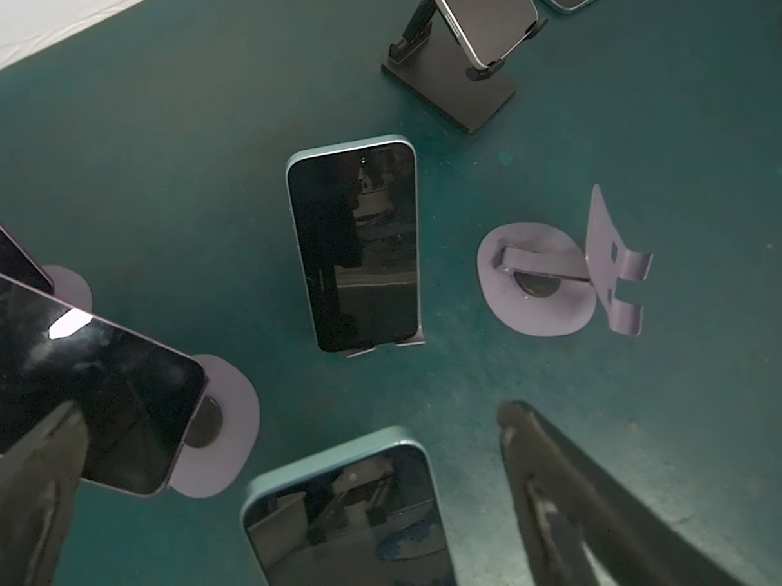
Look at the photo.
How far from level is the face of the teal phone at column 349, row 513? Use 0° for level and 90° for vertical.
46 degrees.
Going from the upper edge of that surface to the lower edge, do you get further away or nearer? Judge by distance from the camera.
Further away.
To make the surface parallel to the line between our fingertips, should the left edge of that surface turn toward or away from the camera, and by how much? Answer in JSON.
{"turn": "away", "degrees": 7}
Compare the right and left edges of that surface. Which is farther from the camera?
Right.
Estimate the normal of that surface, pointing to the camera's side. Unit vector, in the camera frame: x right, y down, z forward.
x=0.33, y=0.48, z=-0.81
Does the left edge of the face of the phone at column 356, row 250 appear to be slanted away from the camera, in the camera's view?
Nope.
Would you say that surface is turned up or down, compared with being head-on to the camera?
Down.
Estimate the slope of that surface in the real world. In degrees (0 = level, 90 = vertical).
58 degrees.
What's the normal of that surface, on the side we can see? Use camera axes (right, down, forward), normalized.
x=0.22, y=0.68, z=-0.70
